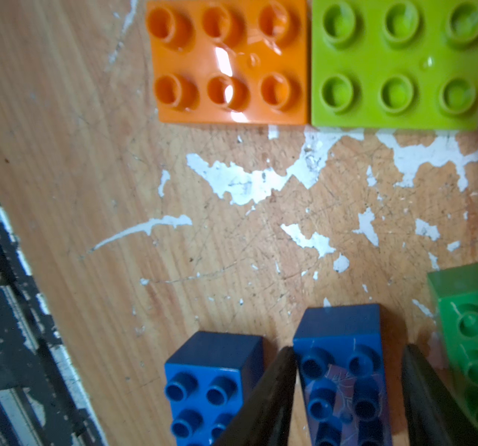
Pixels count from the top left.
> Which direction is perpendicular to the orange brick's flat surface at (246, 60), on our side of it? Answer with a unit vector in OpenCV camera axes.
[-0.46, 0.21, -0.86]
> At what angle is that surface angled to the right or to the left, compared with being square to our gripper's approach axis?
4 deg to the left
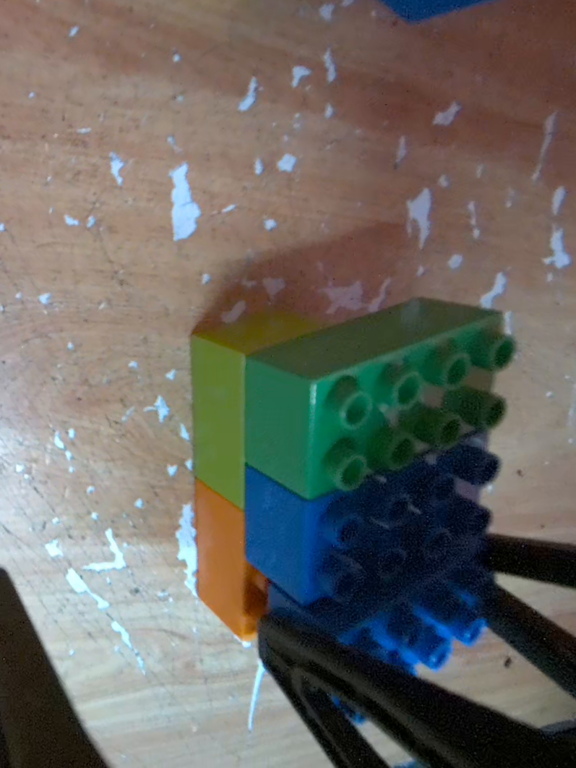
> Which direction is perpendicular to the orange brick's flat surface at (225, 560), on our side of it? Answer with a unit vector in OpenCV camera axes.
[-0.60, 0.30, -0.74]
